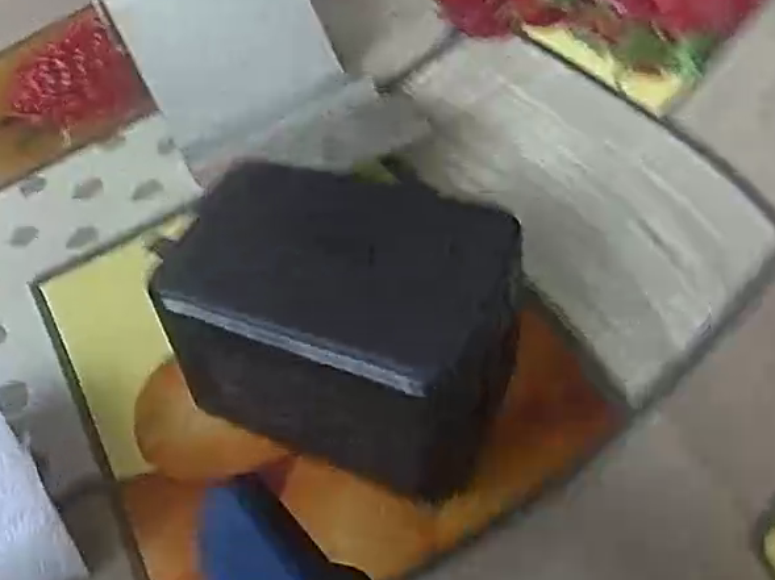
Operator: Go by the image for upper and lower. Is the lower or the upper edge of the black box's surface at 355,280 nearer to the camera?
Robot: Lower.
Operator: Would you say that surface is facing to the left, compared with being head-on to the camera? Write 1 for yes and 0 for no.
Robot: 1
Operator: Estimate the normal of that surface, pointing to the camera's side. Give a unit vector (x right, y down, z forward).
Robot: [-0.10, -0.65, -0.75]
